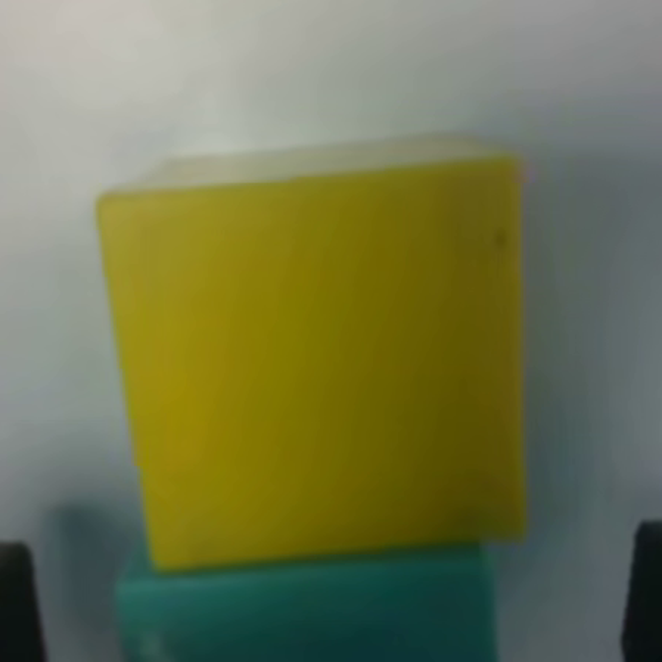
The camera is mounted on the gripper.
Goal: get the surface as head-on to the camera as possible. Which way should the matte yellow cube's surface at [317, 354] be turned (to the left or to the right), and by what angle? turn it 4 degrees left
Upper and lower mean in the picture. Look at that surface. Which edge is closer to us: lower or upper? upper
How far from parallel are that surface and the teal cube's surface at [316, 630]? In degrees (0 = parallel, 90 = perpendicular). 3 degrees
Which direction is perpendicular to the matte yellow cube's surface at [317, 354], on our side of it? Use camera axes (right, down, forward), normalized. [0.08, 0.24, -0.97]
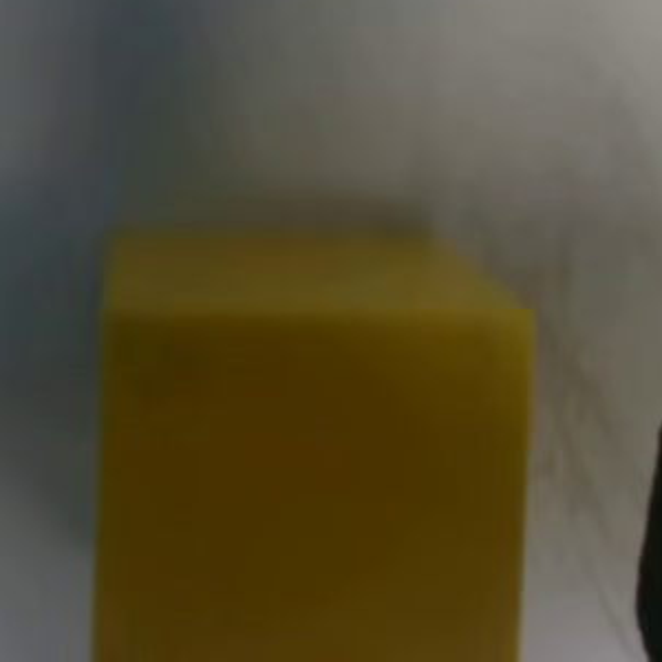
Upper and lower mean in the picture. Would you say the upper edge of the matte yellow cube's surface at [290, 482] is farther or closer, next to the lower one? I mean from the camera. closer
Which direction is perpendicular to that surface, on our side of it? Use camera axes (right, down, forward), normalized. [0.15, 0.22, -0.96]
